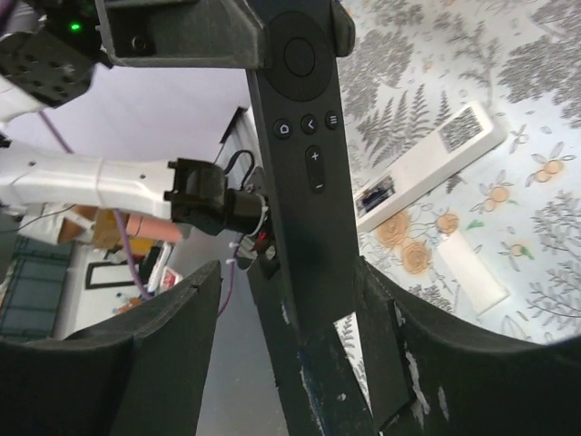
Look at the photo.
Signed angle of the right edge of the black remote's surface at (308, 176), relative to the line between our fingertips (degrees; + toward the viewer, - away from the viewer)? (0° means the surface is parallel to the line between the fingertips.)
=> -28
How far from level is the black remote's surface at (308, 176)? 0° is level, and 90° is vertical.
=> 88°
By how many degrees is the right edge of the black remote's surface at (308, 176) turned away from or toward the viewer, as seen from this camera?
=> away by 31°
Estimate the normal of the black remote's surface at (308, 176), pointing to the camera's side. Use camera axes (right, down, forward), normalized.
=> (0.47, 0.17, -0.87)
